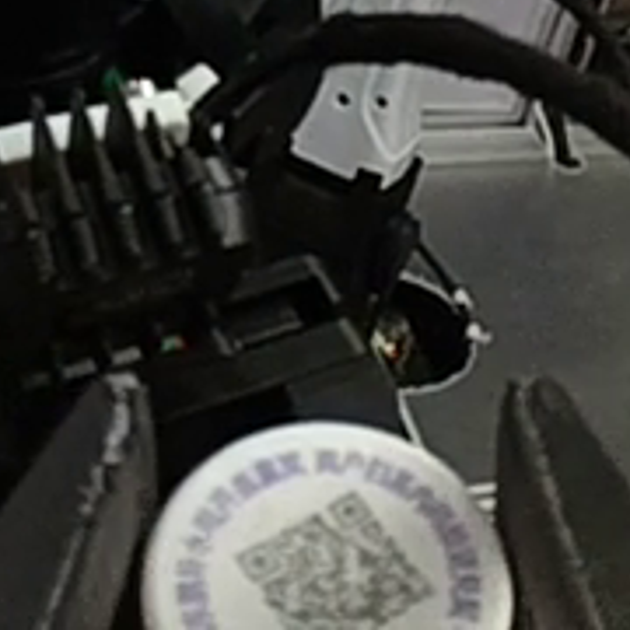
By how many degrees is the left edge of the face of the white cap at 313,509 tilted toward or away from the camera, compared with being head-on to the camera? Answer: 4 degrees toward.
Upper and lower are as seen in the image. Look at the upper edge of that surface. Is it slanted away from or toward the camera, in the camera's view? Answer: Away.
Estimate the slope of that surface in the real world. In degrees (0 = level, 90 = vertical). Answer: 25 degrees.
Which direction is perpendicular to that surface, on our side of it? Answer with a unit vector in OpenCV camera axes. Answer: x=0.06, y=-0.35, z=-0.93
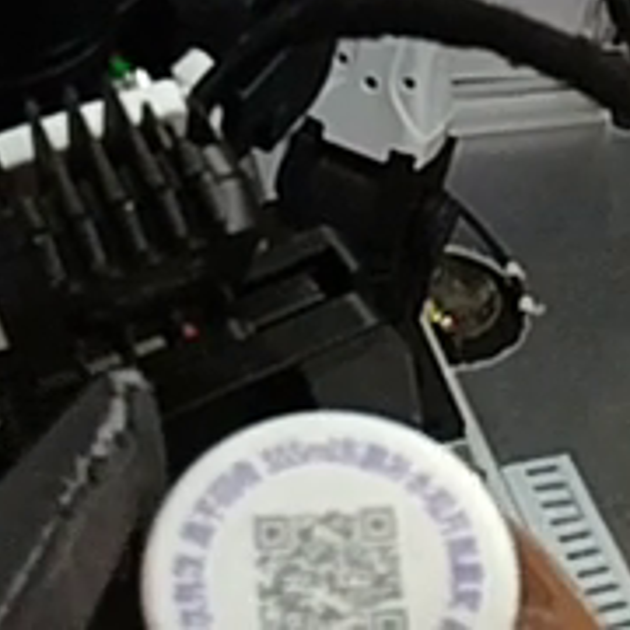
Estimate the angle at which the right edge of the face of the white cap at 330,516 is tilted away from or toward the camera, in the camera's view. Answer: 7 degrees toward.
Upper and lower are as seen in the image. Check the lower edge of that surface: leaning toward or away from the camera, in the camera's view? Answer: Toward.
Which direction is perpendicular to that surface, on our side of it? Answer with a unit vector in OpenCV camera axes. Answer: x=-0.13, y=-0.43, z=-0.89
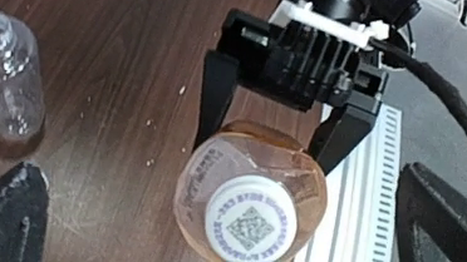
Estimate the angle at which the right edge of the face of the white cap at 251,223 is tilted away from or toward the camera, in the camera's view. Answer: 1 degree toward.
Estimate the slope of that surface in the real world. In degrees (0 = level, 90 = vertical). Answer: 31 degrees.
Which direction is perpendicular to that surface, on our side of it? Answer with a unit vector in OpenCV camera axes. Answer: x=-0.06, y=0.00, z=-1.00
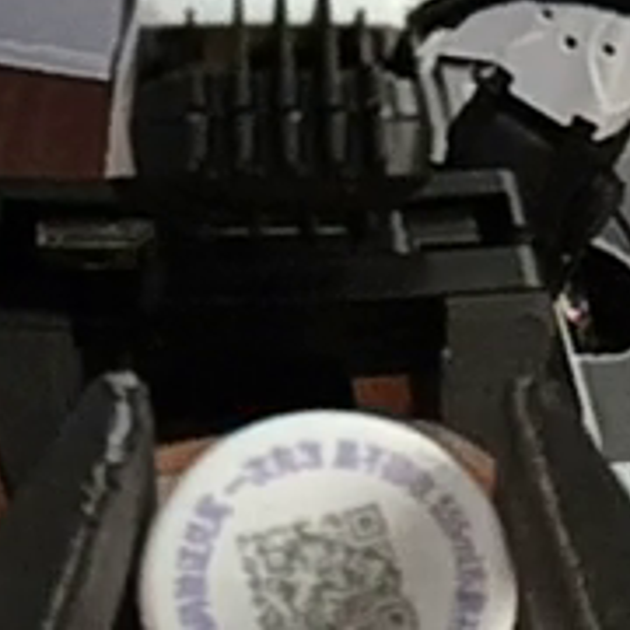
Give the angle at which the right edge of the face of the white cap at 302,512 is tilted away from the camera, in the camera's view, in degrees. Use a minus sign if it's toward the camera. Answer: 8
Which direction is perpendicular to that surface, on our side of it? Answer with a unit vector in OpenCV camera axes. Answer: x=0.15, y=-0.22, z=-0.96
